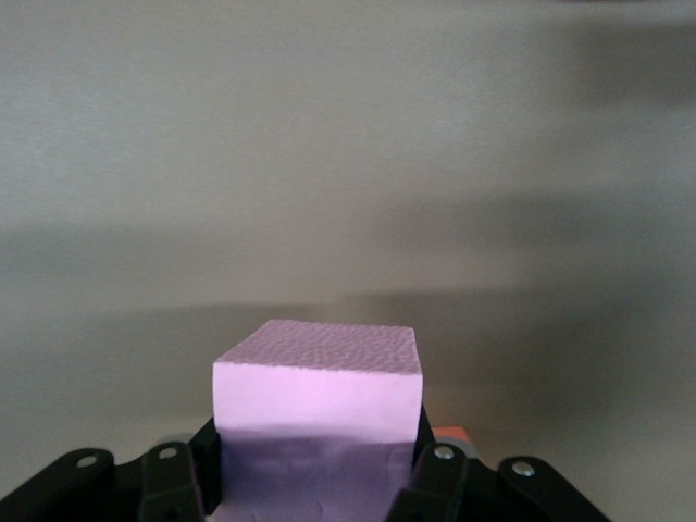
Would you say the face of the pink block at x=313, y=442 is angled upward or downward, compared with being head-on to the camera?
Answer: down
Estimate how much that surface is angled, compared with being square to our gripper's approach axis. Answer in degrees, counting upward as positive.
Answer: -3
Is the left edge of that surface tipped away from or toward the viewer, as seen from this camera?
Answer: away
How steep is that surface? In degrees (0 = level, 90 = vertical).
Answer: 10°
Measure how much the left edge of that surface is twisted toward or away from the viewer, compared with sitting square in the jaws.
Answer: 5° away
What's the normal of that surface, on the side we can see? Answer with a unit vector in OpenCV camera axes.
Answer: (-0.10, 0.12, -0.99)
